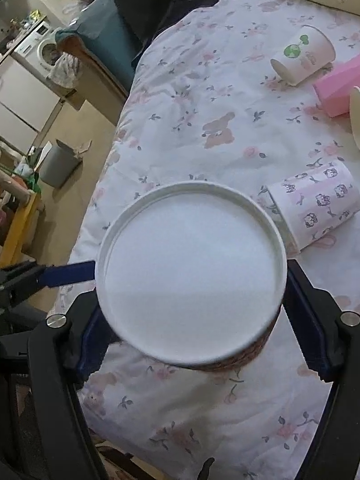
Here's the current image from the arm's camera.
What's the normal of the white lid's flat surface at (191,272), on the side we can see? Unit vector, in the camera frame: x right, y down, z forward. x=-0.17, y=-0.34, z=-0.93
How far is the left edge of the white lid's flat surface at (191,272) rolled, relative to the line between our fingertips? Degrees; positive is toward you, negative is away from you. -6
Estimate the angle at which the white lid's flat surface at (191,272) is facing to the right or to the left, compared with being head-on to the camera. Left by 8 degrees
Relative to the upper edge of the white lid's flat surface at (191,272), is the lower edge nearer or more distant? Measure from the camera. Nearer
